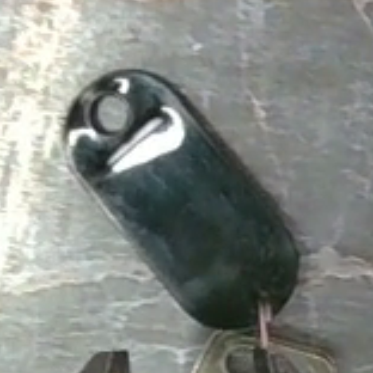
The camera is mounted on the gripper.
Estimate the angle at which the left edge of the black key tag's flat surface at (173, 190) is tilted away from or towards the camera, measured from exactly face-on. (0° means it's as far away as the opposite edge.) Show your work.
Normal (right, down, forward): x=-0.20, y=0.01, z=-0.98
Result: 12° away
